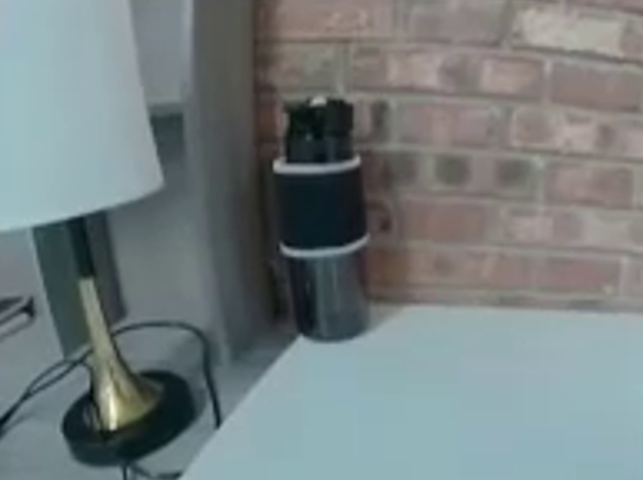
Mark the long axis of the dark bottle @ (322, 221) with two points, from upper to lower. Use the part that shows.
(322, 97) and (331, 341)
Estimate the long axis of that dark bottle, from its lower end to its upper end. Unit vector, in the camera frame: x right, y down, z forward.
(-0.05, -0.97, -0.24)
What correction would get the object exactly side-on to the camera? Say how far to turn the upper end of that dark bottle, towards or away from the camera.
Turn it 13 degrees away from the camera.
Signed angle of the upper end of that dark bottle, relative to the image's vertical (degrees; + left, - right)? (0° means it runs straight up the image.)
2
